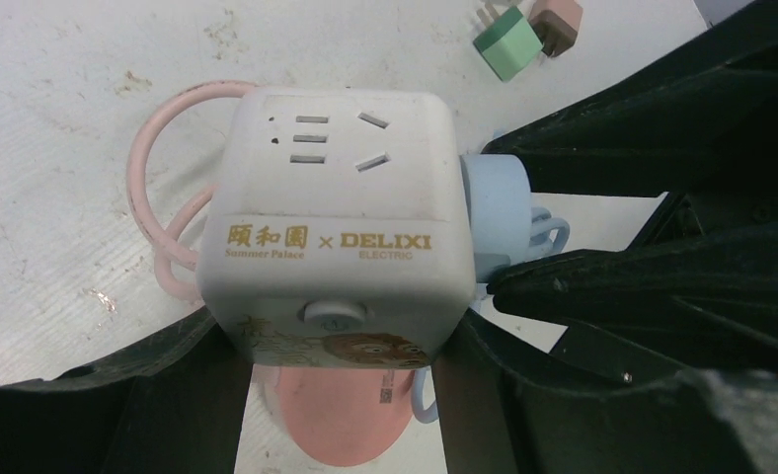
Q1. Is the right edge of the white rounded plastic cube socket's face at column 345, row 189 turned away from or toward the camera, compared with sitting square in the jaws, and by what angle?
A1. 2° away from the camera

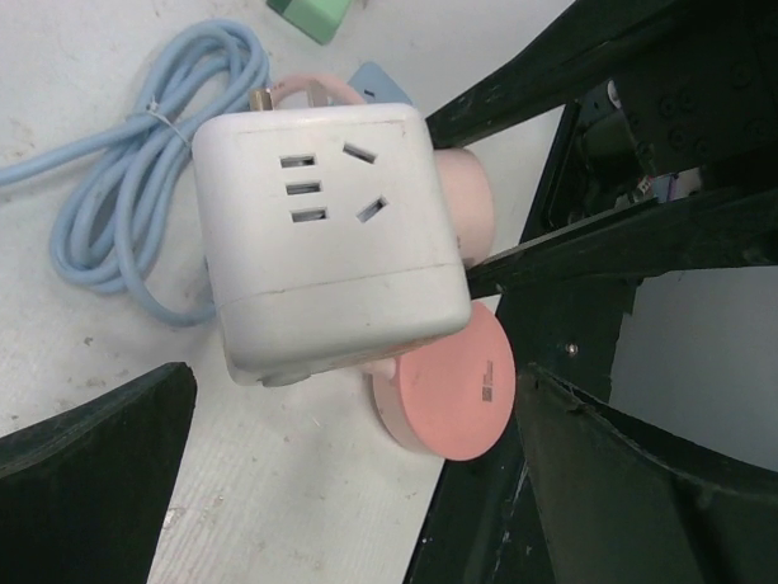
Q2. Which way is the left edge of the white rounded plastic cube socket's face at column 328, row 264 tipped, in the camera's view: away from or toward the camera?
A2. Toward the camera

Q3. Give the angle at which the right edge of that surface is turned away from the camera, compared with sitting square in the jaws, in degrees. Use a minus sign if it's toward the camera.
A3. 16

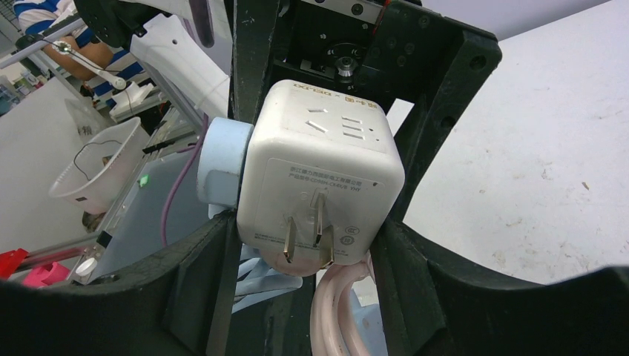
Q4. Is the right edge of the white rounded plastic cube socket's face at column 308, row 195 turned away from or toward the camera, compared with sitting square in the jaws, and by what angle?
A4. 1° toward the camera

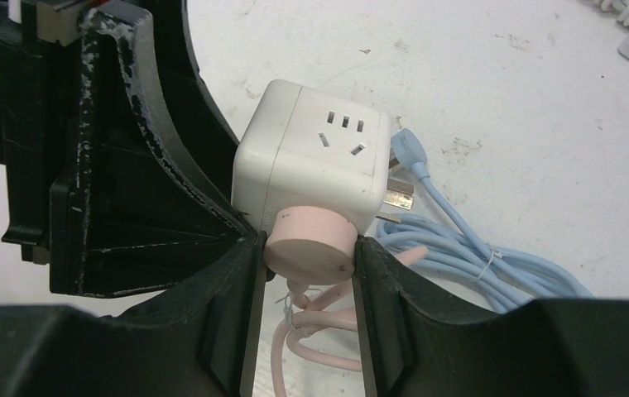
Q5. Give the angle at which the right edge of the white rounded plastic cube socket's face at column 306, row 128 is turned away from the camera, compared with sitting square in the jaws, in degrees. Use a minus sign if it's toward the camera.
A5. 10

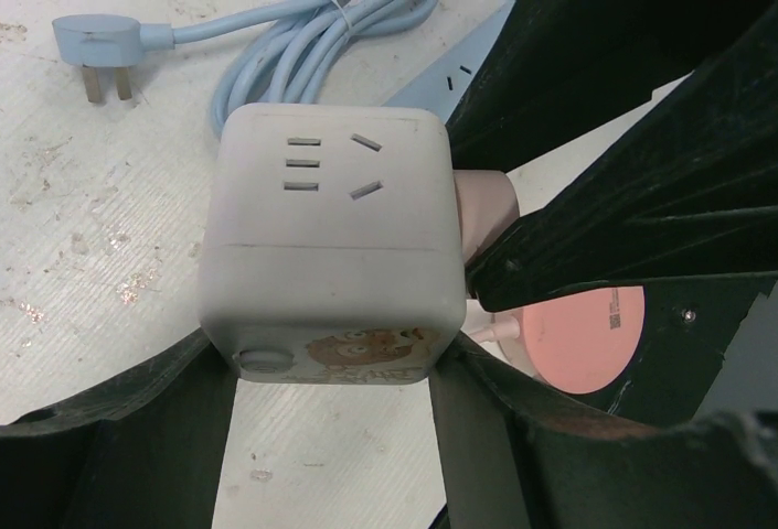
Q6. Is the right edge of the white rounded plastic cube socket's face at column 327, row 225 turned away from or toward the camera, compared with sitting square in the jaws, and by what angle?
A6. 3° away from the camera

